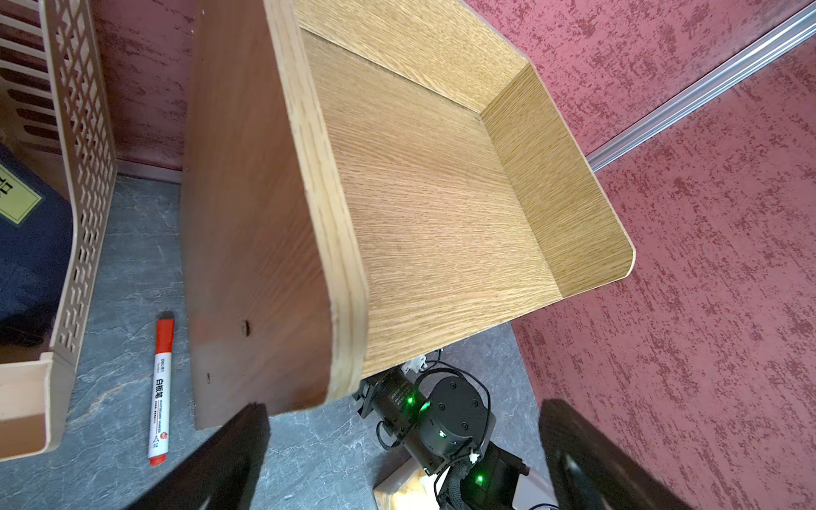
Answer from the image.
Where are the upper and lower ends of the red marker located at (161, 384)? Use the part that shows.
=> (166, 314) and (156, 465)
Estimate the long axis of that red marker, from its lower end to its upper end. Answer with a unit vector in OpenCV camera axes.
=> x=-0.23, y=-0.91, z=0.35
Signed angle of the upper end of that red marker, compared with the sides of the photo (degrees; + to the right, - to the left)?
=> 4
